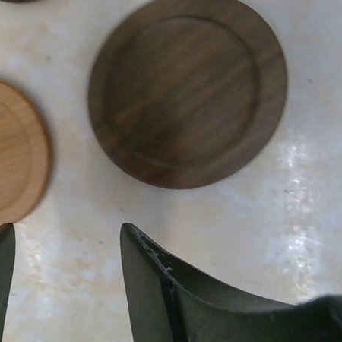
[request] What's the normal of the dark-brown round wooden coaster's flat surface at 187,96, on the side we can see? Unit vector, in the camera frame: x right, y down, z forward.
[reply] x=-0.03, y=0.14, z=-0.99
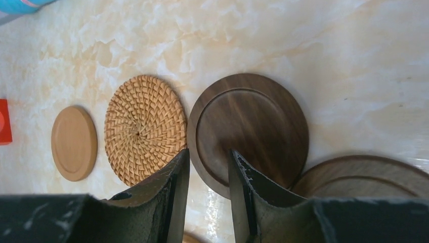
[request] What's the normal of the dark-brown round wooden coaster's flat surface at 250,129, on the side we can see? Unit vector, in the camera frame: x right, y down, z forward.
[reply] x=-0.48, y=0.00, z=-0.88
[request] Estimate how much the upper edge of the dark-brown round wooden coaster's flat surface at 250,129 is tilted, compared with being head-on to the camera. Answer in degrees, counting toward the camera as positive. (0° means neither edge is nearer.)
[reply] 2
